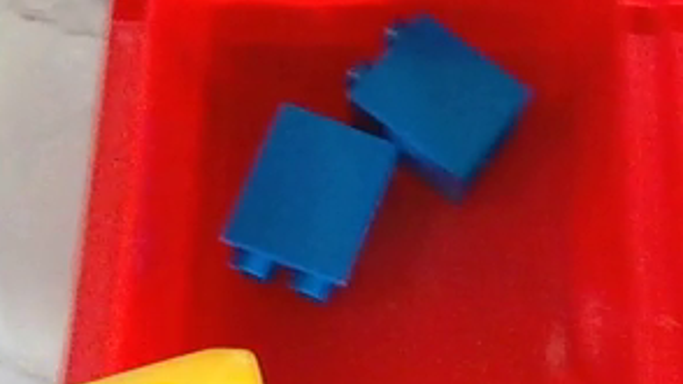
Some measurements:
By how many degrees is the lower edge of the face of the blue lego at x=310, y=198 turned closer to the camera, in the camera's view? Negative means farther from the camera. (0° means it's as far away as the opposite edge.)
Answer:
11
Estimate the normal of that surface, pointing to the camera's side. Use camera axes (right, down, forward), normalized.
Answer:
[-0.06, -0.20, -0.98]
